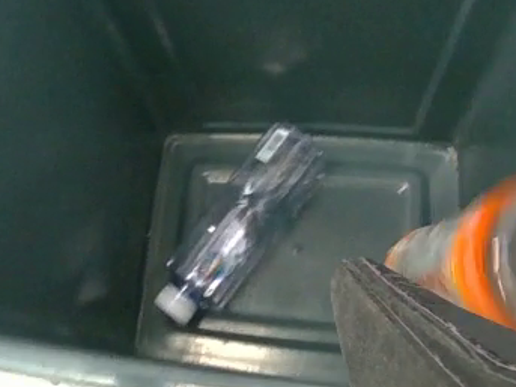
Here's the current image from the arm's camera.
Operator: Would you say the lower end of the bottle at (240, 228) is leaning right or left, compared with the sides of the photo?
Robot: left
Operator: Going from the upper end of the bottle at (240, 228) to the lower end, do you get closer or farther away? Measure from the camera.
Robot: closer
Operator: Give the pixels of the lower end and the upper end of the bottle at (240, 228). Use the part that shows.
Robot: (171, 318) and (310, 137)
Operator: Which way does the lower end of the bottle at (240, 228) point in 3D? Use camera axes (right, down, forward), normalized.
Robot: [-0.59, 0.77, -0.26]
